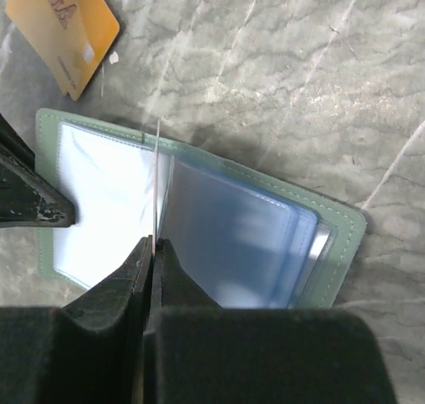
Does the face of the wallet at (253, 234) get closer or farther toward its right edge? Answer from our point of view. Closer
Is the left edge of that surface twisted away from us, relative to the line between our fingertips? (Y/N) Y
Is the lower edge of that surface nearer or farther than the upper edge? Farther
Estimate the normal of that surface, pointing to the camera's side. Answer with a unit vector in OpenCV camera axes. x=-0.53, y=0.21, z=-0.82
